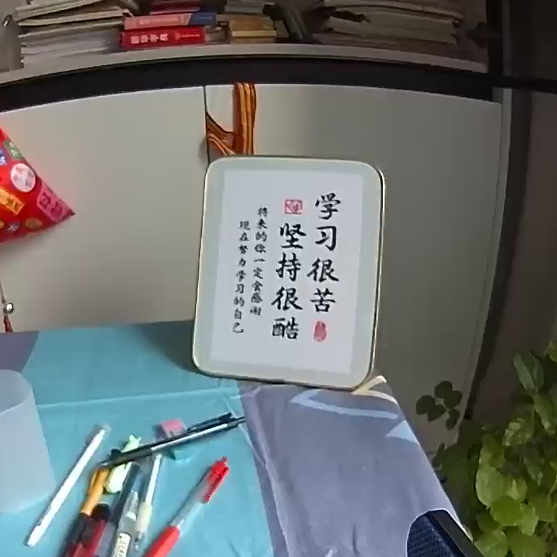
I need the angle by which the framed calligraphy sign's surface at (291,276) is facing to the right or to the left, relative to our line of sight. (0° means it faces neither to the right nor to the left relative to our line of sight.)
To the left by 7 degrees.
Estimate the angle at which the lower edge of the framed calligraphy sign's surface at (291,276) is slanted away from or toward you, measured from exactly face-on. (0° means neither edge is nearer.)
Toward me by 5 degrees.
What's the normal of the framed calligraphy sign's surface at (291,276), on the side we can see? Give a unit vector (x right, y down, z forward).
x=-0.14, y=-0.08, z=-0.99
